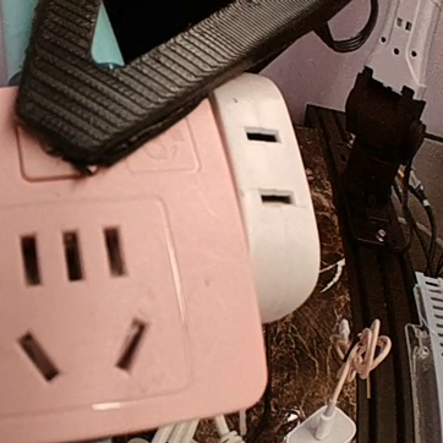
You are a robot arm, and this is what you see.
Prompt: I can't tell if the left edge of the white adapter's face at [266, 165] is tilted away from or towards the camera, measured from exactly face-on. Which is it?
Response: towards the camera

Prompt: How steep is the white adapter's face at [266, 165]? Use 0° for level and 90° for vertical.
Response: 35°

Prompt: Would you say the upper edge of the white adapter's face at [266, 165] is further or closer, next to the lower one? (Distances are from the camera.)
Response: further

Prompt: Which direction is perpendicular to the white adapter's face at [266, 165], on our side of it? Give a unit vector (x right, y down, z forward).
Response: [0.43, -0.25, -0.87]

